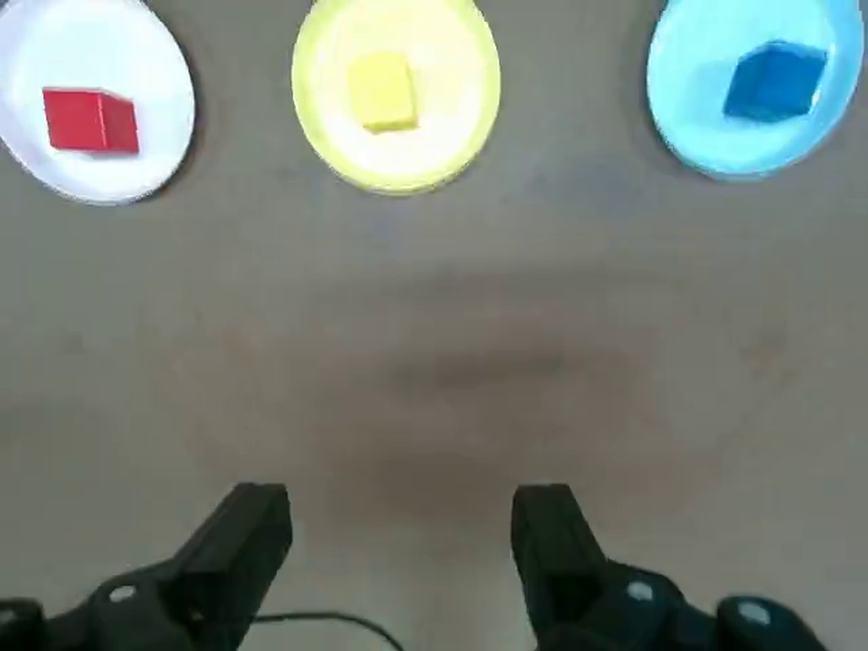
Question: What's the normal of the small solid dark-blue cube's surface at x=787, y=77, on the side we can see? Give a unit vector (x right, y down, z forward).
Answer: (-0.02, 0.23, -0.97)

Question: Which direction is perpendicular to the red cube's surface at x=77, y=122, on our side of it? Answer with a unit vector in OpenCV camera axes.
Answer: (-0.03, 0.26, -0.97)

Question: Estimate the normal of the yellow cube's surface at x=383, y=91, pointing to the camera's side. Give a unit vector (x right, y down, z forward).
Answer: (-0.01, 0.26, -0.97)

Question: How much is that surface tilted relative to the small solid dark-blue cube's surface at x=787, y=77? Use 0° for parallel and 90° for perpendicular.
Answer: 2°

